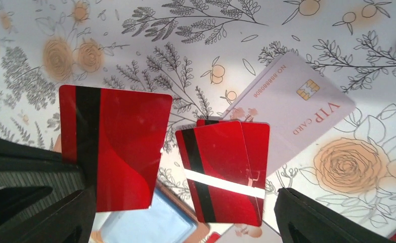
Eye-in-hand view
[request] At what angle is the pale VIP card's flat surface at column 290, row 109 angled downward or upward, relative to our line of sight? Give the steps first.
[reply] Normal (right, down, forward): (-0.29, 0.23, -0.93)
Result: 10° downward
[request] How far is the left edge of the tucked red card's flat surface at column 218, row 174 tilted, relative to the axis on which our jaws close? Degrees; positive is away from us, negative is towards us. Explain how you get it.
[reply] Normal (right, down, forward): (-0.30, 0.25, -0.92)
Line between the fingertips: (1.00, -0.01, 0.04)
Result: 19
